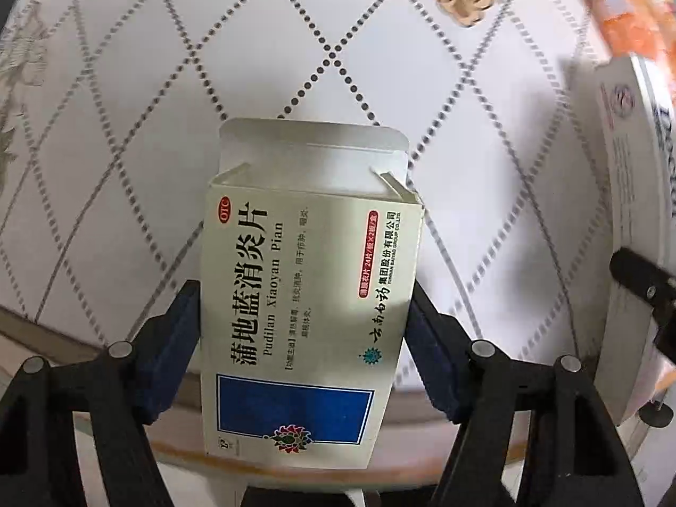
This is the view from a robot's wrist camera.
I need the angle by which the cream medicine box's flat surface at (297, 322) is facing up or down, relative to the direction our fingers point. Up by 16°.
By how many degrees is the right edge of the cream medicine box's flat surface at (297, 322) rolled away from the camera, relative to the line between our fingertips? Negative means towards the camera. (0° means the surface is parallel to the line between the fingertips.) -4
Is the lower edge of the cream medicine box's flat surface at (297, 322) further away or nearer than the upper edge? Further away.
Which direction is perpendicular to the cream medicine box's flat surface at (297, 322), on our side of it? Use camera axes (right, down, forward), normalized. x=0.06, y=0.16, z=-0.99
